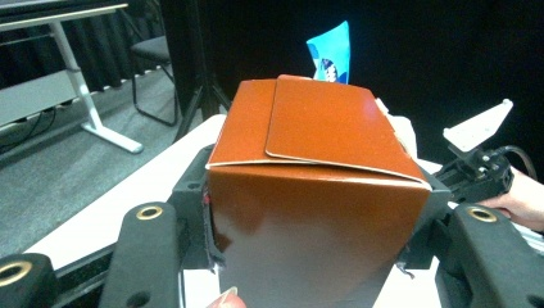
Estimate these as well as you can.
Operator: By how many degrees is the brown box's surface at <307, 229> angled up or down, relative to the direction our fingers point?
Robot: 13° down
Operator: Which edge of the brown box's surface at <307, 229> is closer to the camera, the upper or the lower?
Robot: the upper edge
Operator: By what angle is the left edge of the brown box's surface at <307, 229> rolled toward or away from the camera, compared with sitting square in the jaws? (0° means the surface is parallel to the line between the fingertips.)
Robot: 3° away from the camera
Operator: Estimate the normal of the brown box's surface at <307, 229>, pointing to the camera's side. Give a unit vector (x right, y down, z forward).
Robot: x=-0.05, y=0.51, z=-0.86
